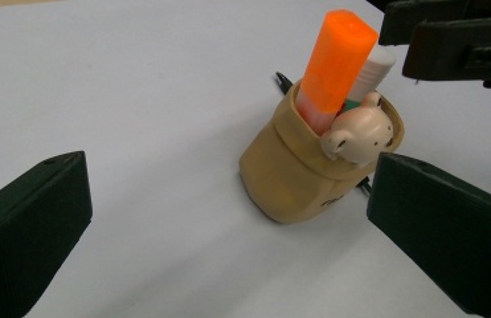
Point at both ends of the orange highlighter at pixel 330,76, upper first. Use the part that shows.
355,11 and 308,132
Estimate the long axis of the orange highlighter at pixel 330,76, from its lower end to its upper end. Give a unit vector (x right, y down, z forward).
[0.11, -0.63, -0.77]
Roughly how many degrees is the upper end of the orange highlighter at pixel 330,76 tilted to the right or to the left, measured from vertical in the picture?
To the right by 22°
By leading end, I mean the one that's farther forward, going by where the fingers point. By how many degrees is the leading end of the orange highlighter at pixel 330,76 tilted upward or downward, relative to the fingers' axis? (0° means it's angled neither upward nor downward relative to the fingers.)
Downward by 57°
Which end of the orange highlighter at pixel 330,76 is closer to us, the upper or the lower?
The upper end
